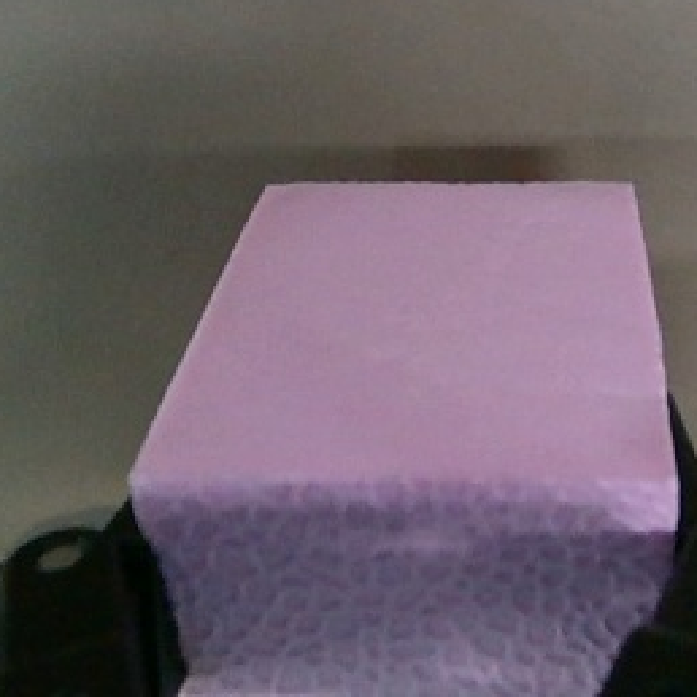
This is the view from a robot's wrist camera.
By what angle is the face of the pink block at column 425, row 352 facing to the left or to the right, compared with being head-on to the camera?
left by 4°

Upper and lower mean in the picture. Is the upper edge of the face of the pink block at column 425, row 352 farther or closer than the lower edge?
farther

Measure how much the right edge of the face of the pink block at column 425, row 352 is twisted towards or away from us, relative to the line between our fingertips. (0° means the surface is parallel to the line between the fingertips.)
0°

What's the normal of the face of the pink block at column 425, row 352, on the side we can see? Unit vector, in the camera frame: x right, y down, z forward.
(-0.07, -0.79, -0.60)

